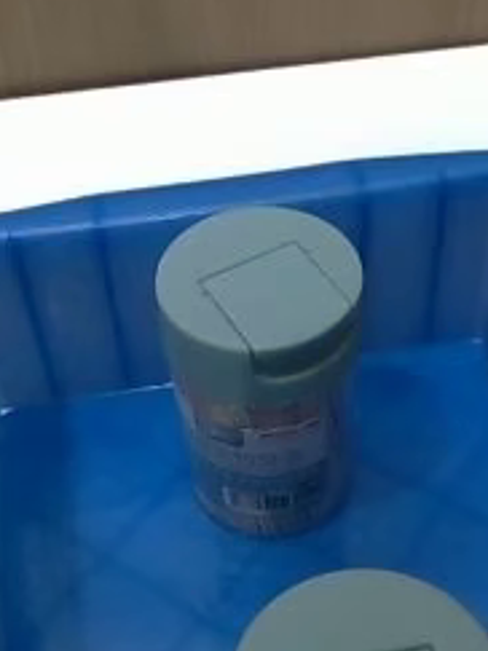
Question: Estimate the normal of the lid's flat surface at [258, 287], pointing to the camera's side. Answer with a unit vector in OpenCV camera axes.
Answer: (-0.03, -0.67, -0.74)

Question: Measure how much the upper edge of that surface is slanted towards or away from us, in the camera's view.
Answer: Away from us by 44 deg

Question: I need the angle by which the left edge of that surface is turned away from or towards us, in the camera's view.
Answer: Away from us by 2 deg

